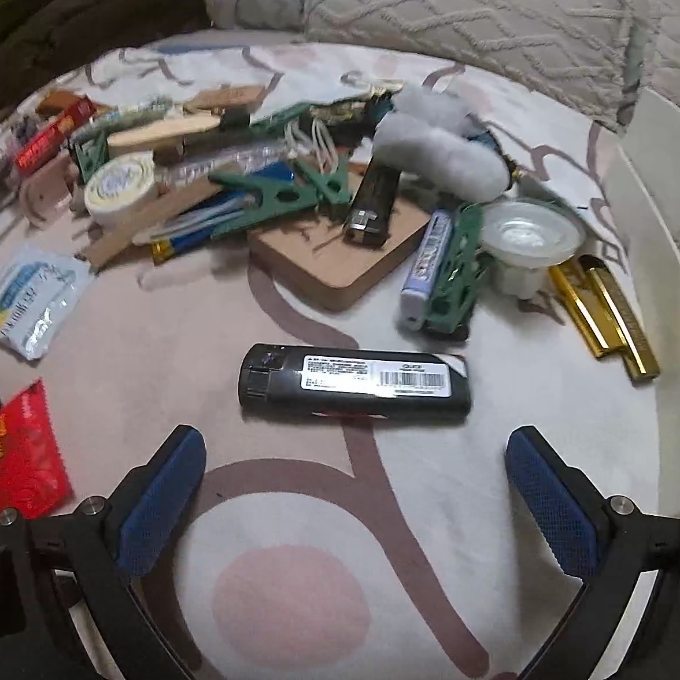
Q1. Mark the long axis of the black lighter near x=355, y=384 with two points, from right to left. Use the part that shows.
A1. x=471, y=389 and x=239, y=375

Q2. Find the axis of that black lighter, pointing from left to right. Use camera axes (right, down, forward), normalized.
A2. [1.00, 0.07, 0.01]

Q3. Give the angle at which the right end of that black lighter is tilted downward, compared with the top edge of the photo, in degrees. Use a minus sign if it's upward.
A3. 4

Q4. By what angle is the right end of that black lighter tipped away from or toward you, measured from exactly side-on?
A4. 4 degrees away from me

